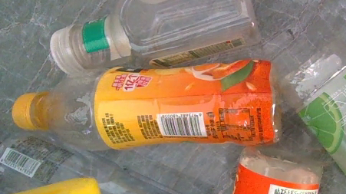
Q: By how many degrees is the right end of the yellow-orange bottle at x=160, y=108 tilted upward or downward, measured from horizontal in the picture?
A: upward by 4°
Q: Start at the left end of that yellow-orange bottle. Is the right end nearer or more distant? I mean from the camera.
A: nearer
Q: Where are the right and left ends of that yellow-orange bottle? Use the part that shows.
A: x=278, y=100 and x=12, y=117
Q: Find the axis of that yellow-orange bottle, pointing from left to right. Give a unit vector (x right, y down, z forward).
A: [0.93, -0.06, -0.37]
